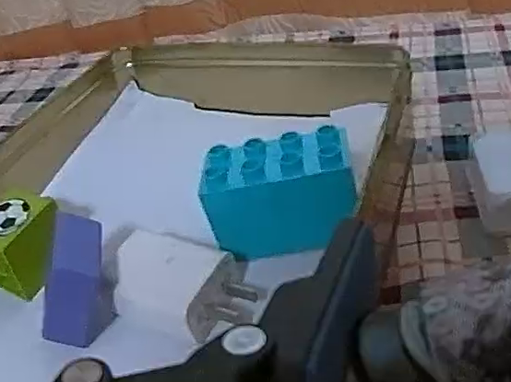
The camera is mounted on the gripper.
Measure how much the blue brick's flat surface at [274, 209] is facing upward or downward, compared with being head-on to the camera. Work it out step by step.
Normal (right, down, forward): x=-0.06, y=0.58, z=-0.82
Result: down by 37°
